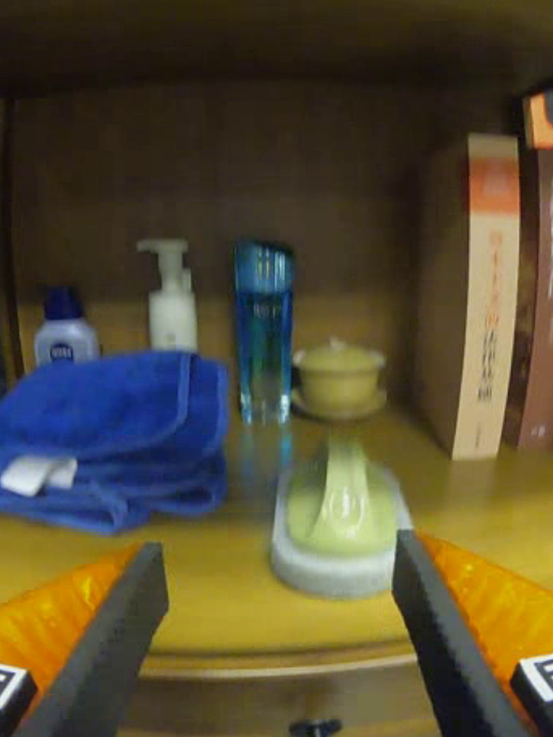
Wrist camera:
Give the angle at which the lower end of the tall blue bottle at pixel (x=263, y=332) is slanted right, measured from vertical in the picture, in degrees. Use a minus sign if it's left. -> 1
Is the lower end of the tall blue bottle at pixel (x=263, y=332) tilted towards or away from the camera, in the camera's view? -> away from the camera
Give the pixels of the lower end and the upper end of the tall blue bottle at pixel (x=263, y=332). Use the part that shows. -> (x=265, y=424) and (x=262, y=241)
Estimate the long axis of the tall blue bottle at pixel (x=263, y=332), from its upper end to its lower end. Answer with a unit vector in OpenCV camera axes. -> [0.00, 0.91, 0.41]
